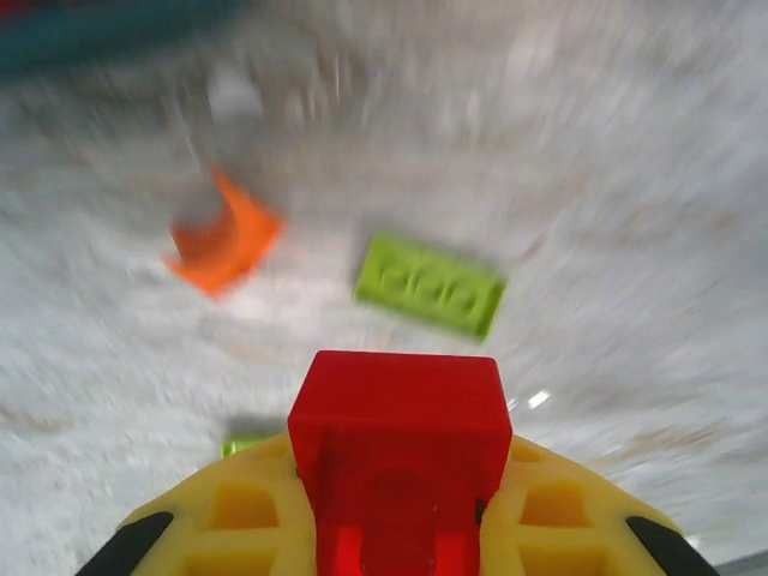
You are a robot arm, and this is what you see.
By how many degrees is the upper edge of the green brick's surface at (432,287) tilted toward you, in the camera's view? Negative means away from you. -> 9
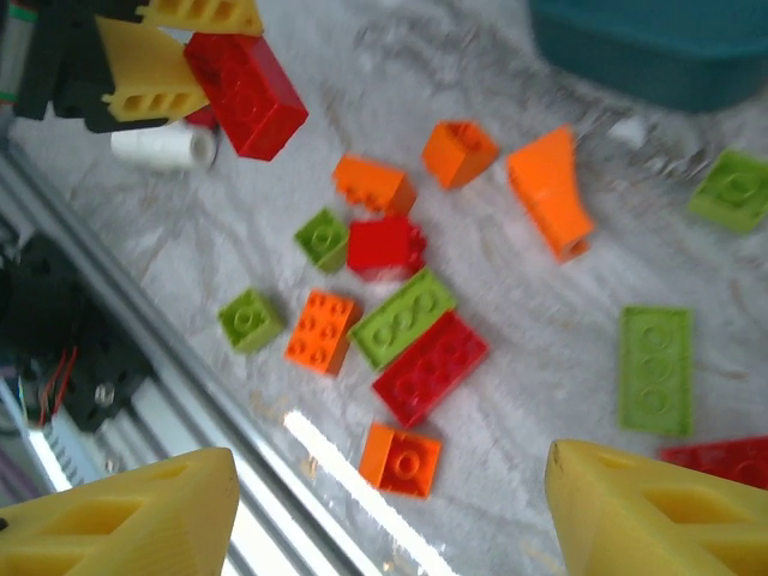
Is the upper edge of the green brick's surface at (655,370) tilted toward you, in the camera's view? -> No.
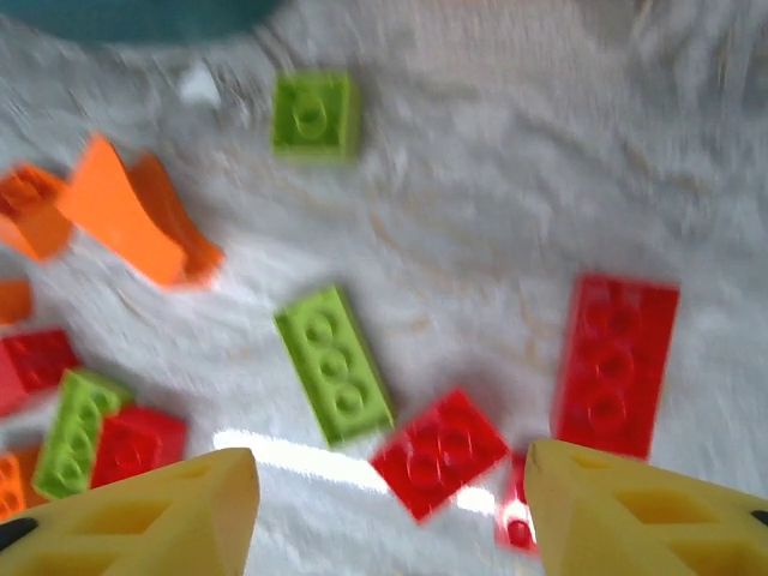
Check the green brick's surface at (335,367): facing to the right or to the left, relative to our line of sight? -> Left.
